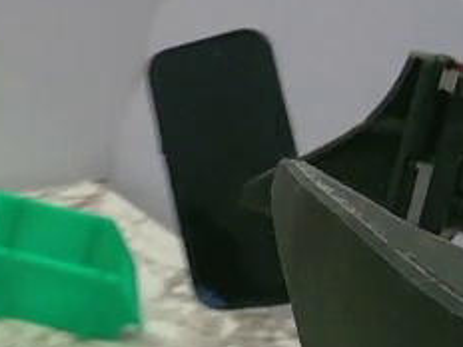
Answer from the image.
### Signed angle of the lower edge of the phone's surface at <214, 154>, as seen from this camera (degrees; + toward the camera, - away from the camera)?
-3

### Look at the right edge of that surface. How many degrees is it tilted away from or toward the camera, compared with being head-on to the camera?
19 deg toward the camera

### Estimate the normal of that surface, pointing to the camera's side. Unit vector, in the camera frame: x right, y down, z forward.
[-0.31, 0.08, -0.95]

